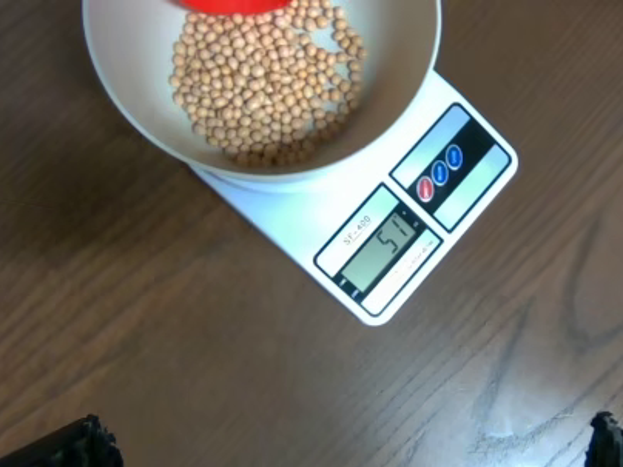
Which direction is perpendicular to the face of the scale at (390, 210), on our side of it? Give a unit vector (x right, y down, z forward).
(0.08, -0.10, -0.99)
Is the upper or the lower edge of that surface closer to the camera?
Lower.
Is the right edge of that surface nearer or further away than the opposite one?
Further away.
